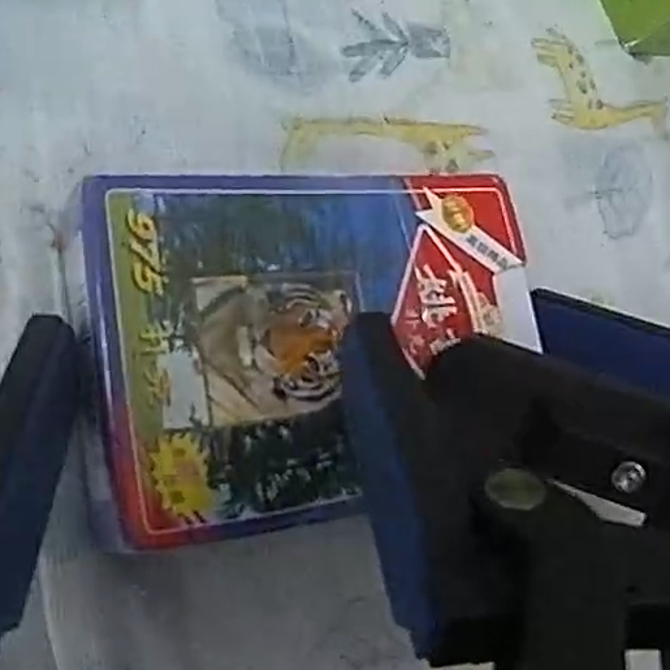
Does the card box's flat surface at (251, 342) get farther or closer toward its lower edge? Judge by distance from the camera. closer
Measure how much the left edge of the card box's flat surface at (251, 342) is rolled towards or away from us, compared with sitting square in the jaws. 21° towards
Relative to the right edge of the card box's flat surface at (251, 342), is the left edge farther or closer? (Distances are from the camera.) closer
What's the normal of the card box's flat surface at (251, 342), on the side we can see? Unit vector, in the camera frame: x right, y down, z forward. x=0.49, y=-0.16, z=-0.86
